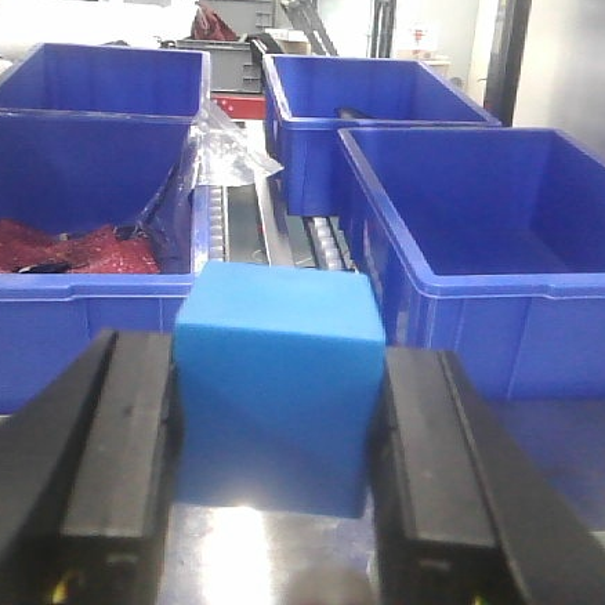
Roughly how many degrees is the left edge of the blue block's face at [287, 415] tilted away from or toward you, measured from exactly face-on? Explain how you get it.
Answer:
Normal (right, down, forward): [0.03, 0.54, -0.84]
Result: toward me by 1°
